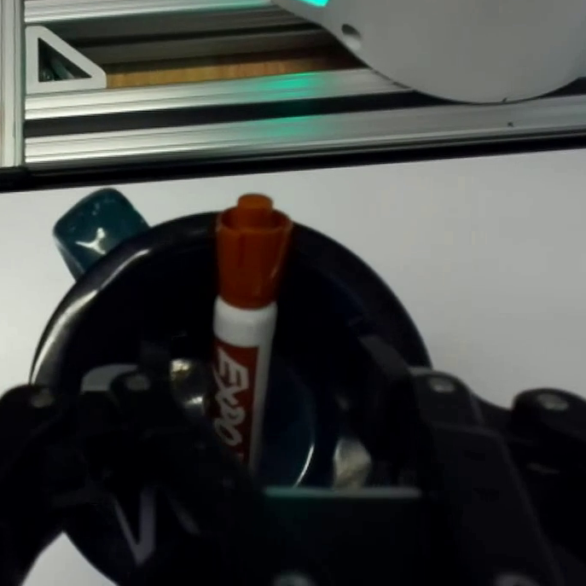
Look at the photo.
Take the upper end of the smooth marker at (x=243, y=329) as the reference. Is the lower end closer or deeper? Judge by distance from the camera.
deeper
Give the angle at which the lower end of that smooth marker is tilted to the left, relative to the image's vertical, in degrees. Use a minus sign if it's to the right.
6
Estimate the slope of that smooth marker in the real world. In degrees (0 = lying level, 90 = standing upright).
45°
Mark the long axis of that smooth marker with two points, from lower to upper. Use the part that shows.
(x=229, y=467) and (x=257, y=194)
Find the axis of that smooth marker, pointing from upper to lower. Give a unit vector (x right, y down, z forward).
[-0.12, 0.87, 0.48]
